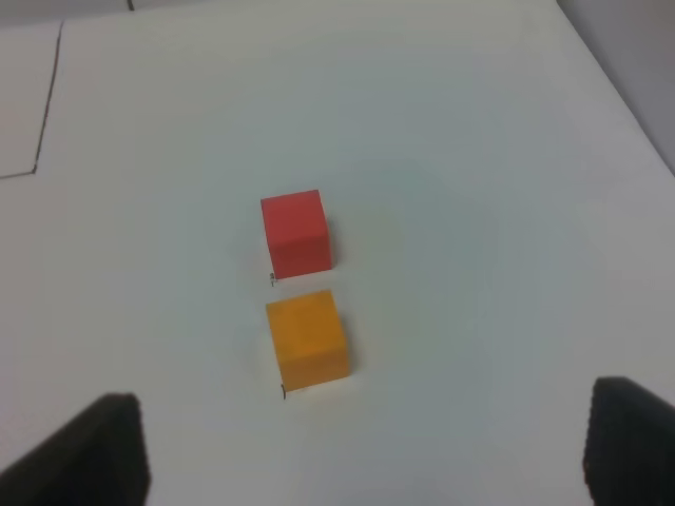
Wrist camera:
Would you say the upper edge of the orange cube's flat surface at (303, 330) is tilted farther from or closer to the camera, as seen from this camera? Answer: farther
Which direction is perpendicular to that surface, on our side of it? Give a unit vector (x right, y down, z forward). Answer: x=0.00, y=-0.61, z=-0.79
